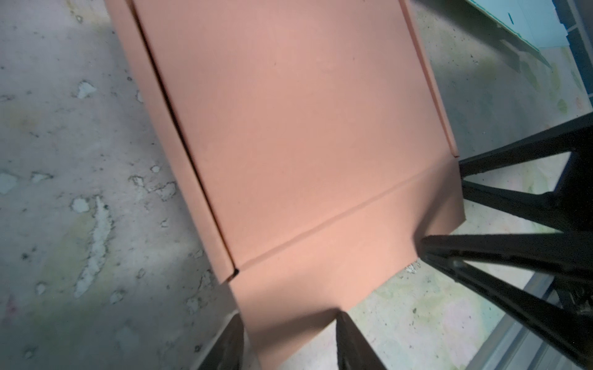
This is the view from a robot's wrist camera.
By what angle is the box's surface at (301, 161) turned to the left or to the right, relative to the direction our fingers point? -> Right by 24°.
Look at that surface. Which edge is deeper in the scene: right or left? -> Right.
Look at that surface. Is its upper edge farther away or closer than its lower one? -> Farther away.
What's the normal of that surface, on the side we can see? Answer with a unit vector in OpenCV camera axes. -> [0.40, -0.15, -0.90]
